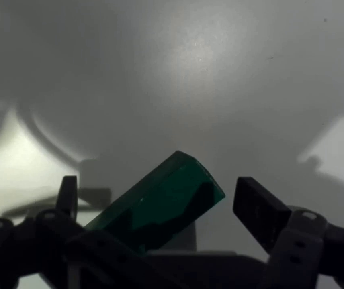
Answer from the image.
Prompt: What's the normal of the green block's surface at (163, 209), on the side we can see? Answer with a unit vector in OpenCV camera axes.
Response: [0.24, 0.09, -0.97]

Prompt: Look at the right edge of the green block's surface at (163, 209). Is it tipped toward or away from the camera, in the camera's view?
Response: away

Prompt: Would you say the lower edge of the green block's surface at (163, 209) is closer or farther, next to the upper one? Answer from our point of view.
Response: farther

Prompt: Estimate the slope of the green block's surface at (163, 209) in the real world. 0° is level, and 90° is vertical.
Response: 0 deg

